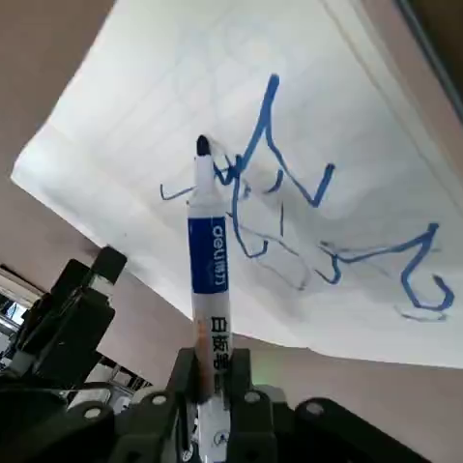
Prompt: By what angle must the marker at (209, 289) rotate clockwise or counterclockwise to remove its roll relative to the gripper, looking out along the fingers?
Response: turn it clockwise by 2 deg

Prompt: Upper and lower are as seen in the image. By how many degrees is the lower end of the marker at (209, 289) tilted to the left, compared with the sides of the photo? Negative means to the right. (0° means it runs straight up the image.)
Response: -3

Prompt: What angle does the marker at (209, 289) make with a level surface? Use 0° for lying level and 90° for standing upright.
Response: 44 deg

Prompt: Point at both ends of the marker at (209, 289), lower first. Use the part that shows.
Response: (218, 462) and (202, 135)

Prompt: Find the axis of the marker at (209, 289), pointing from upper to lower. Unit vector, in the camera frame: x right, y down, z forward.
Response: x=0.04, y=1.00, z=0.07

